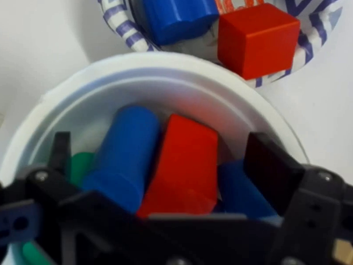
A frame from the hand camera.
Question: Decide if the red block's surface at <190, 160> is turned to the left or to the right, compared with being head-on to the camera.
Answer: Right

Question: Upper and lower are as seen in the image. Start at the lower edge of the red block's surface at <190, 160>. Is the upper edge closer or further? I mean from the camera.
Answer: Further

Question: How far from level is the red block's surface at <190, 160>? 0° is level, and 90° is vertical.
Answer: 36 degrees

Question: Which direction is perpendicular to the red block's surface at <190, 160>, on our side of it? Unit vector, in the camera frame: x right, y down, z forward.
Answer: (0.39, -0.61, -0.69)

